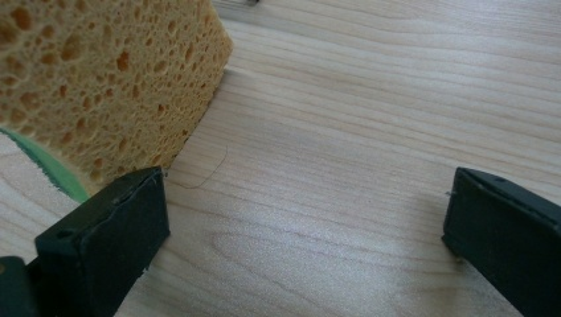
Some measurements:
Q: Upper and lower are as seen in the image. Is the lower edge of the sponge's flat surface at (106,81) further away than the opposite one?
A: Yes
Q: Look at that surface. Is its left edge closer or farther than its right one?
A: Closer
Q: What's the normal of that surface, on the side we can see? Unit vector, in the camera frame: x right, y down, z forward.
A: (0.92, 0.32, -0.24)
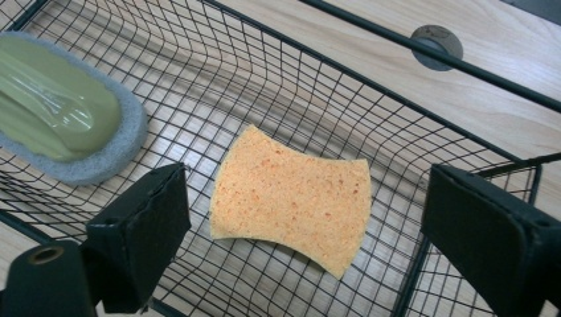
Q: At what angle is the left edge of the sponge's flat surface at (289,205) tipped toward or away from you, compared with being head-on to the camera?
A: 5 degrees toward
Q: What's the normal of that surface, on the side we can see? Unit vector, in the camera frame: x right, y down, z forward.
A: (0.07, -0.29, -0.96)
